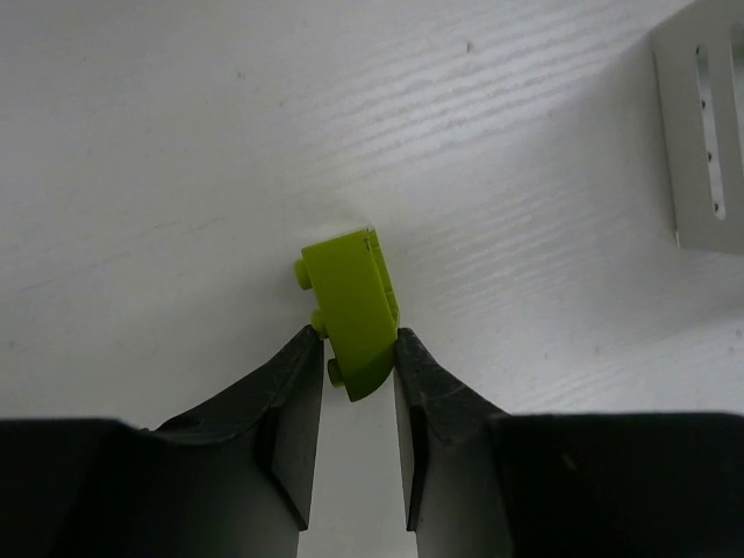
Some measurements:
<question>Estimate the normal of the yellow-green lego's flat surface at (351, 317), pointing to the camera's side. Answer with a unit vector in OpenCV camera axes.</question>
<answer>x=-0.06, y=0.15, z=-0.99</answer>
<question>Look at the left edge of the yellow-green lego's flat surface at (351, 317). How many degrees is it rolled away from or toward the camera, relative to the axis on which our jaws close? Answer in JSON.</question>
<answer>{"direction": "away", "degrees": 3}</answer>
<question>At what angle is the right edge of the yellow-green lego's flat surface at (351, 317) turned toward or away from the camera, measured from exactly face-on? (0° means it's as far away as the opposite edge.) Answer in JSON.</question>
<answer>{"direction": "toward", "degrees": 6}</answer>
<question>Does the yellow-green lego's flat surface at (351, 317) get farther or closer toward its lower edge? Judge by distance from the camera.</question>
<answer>farther</answer>
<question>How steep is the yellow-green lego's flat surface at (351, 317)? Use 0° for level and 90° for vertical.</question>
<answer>2 degrees</answer>
